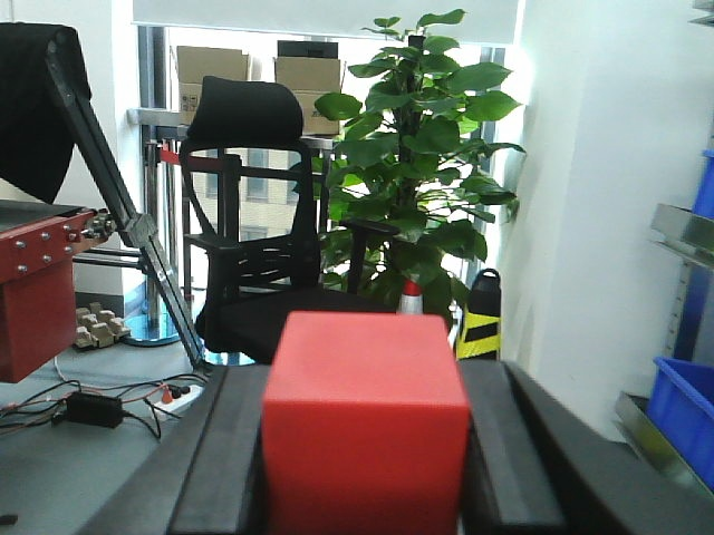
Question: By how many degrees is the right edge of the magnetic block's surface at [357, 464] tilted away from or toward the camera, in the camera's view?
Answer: 0°

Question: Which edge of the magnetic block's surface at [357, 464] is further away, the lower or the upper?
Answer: Lower

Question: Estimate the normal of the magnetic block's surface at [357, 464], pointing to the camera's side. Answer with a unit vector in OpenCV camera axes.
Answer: (0.00, 0.29, -0.96)

